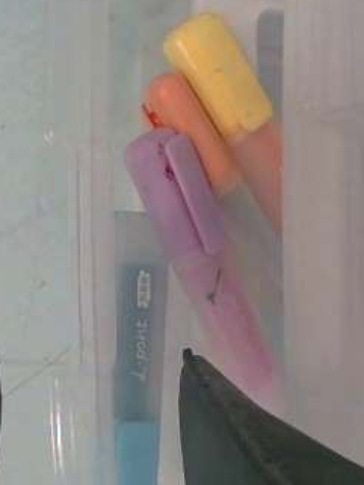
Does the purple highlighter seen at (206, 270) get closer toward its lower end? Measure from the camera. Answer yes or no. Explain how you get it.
Ends: lower (265, 409); upper (148, 132)
Axis, upper to lower (right, down, forward): [0.38, 0.88, 0.27]
Result: no
